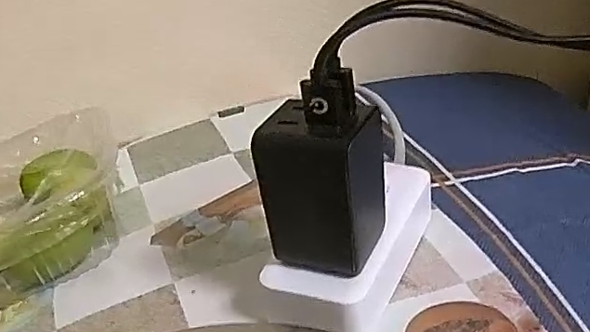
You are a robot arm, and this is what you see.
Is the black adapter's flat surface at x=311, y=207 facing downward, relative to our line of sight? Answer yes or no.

Yes

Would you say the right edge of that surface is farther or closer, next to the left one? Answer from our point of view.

Closer

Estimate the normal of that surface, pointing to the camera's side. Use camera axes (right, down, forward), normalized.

(-0.35, 0.51, -0.78)

